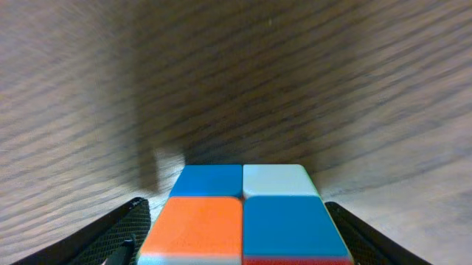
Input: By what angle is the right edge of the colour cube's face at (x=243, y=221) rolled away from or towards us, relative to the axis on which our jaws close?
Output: 1 degree towards us.
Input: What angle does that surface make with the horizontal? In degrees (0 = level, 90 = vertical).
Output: 89 degrees.
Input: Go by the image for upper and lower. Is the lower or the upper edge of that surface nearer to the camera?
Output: The lower edge.
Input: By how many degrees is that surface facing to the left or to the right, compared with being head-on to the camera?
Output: 0 degrees.
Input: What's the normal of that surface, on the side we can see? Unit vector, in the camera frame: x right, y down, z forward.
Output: [-0.02, -0.95, -0.30]
